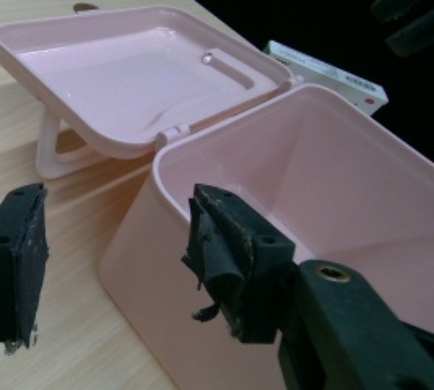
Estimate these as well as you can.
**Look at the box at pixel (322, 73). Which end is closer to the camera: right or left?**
Left

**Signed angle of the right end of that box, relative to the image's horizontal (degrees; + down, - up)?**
25

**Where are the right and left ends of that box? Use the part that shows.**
(386, 103) and (266, 46)

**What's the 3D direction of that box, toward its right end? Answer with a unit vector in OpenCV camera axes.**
[0.85, 0.43, 0.30]

